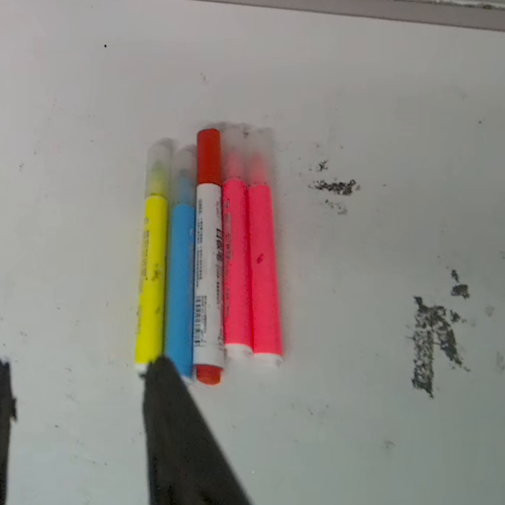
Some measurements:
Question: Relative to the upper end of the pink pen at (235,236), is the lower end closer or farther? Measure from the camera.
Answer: Closer

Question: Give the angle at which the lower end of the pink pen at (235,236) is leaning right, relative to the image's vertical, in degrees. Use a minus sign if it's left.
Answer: 1

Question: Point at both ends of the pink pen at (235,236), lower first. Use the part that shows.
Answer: (238,356) and (233,126)

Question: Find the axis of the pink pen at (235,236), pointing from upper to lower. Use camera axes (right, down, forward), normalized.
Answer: (0.00, 0.94, -0.34)

